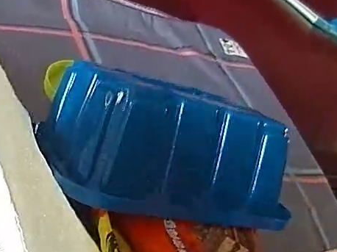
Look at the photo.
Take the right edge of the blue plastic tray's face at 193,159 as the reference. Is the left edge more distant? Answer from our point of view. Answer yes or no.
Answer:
No
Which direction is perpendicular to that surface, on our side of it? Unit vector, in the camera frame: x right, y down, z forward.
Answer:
[0.50, 0.09, -0.86]
